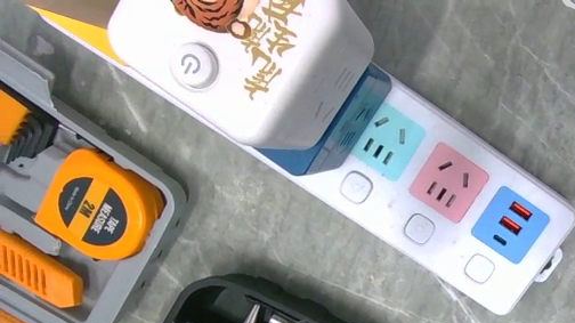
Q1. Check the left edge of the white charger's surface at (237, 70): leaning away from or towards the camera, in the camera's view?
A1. Away from the camera

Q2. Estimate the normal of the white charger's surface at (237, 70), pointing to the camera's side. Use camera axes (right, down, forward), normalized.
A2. [-0.34, 0.03, -0.94]

